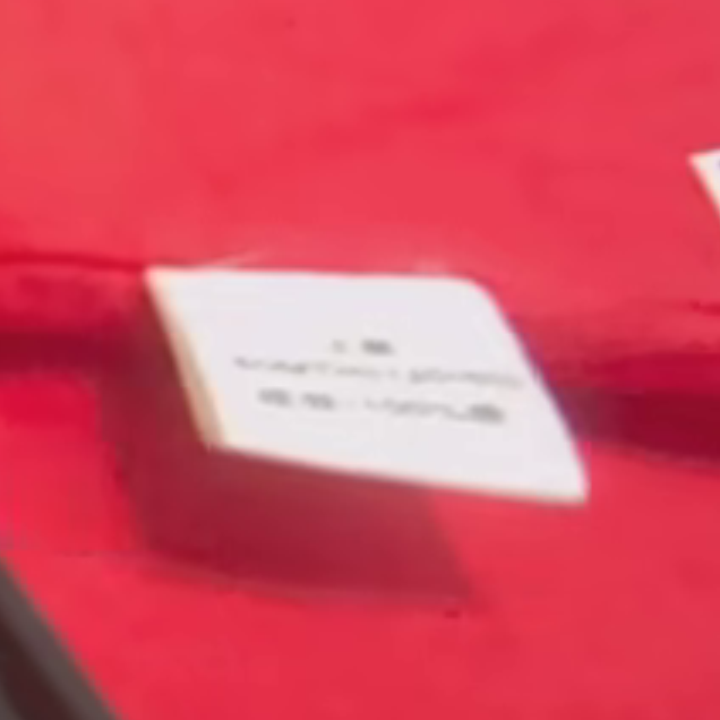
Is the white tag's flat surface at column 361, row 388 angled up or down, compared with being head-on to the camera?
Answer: up
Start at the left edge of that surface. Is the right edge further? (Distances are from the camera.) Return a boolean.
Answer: true
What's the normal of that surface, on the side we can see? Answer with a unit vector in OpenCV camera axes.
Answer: [0.24, -0.80, -0.54]
